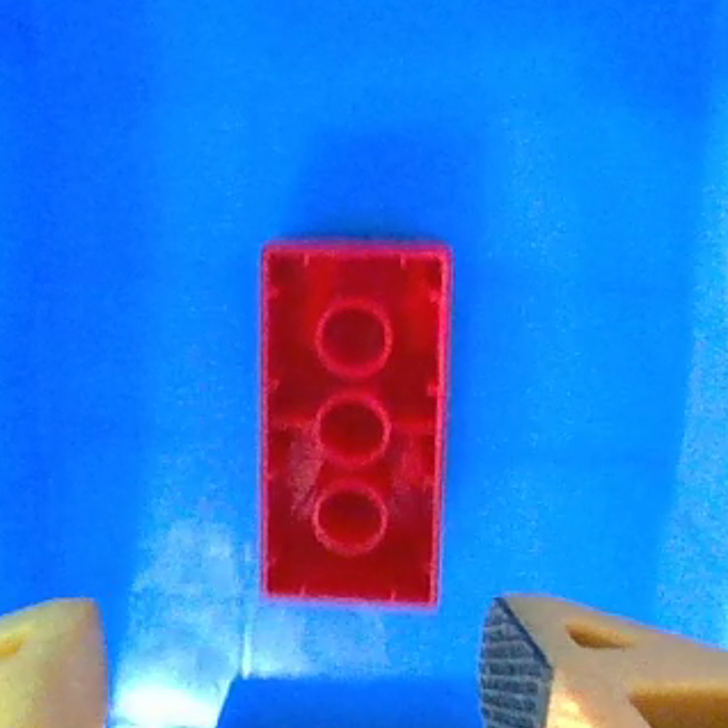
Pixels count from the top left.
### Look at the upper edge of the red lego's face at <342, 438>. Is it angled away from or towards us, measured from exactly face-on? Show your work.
Normal (right, down, forward): [-0.04, 0.21, -0.98]
Result: towards

